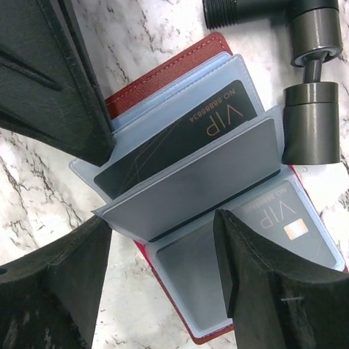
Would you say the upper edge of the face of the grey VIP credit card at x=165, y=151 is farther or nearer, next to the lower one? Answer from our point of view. nearer
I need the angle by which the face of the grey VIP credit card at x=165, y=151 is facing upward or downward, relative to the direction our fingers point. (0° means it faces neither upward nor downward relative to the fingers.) 30° up
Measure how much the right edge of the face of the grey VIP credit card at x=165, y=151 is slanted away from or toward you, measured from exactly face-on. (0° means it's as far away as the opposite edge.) 0°
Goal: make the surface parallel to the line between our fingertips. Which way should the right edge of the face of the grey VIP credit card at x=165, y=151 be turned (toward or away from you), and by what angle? turn it 3° toward me
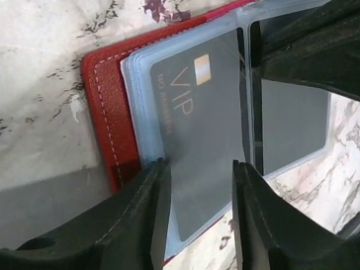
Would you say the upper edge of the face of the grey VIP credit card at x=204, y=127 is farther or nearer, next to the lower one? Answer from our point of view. nearer
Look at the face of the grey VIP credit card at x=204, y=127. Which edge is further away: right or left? right
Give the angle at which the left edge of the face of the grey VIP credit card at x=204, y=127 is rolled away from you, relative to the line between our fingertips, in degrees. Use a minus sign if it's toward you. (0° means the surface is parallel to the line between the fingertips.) -48
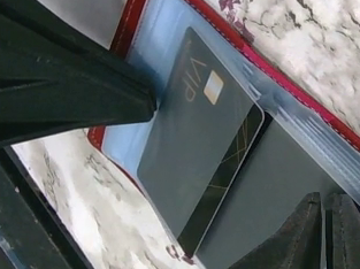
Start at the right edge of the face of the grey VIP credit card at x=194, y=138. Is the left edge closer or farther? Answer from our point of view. farther
